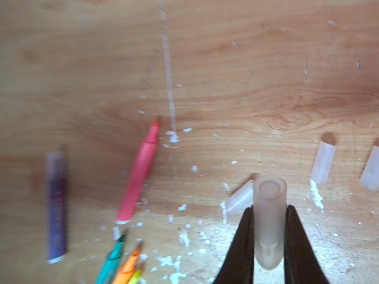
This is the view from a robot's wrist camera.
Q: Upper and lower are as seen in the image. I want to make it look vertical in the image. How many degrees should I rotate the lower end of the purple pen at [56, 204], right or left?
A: Turn it 1° left.
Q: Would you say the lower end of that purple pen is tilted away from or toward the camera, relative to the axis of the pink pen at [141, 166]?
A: Toward.
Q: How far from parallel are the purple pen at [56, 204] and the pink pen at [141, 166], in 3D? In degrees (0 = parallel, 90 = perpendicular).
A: 29°.
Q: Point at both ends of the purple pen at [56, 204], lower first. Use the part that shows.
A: [57, 262] and [56, 151]
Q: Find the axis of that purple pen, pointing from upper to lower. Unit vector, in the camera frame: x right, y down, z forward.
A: x=0.12, y=0.99, z=-0.01
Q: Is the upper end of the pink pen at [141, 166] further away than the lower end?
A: No.
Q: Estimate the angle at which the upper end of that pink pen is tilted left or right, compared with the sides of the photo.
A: 19° right.
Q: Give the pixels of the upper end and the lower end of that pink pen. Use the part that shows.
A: [158, 117] and [122, 224]
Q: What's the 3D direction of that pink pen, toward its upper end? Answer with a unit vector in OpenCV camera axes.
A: x=0.29, y=-0.92, z=-0.28
